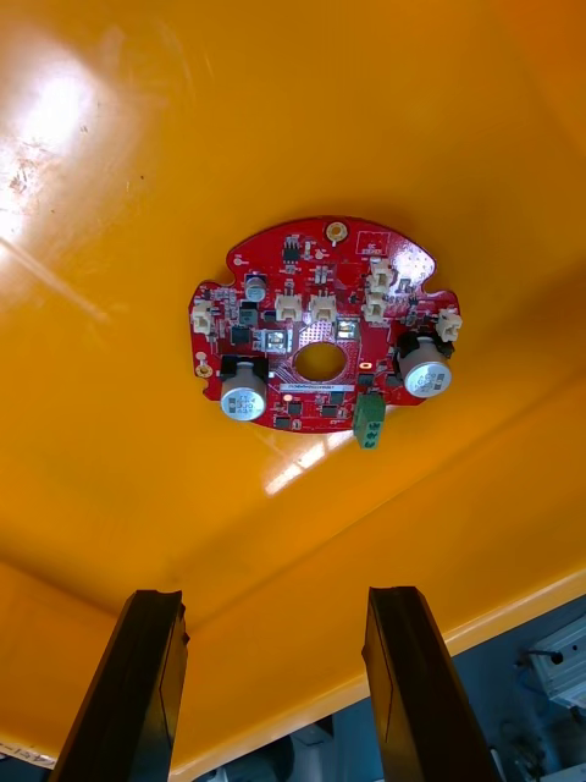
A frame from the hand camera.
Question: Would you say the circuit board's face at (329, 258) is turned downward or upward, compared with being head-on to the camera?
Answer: down

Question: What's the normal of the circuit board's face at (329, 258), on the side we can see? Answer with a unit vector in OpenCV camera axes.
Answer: [0.04, 0.68, -0.74]

